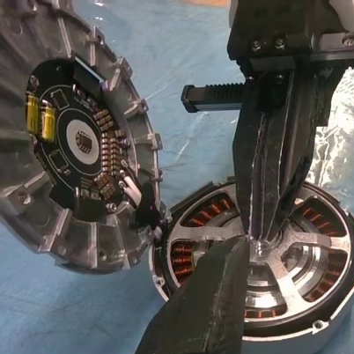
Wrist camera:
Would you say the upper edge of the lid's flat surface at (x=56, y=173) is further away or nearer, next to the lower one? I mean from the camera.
Further away.
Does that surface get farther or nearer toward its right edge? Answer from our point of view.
Farther.
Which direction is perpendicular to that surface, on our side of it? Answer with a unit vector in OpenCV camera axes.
[0.90, -0.22, -0.38]
